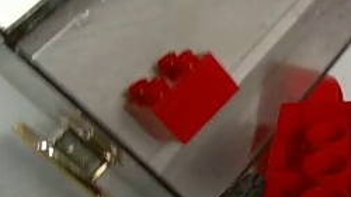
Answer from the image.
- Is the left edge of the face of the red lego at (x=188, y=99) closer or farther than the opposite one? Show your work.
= Normal (right, down, forward): (0.34, 0.01, -0.94)
Result: closer
